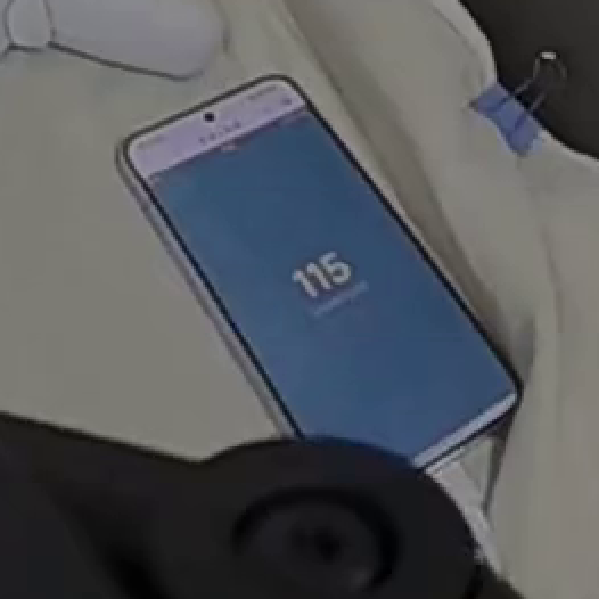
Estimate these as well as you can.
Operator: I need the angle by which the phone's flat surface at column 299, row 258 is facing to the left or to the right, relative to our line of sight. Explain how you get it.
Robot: Normal (right, down, forward): (0.28, -0.51, -0.82)
Result: Right by 19°
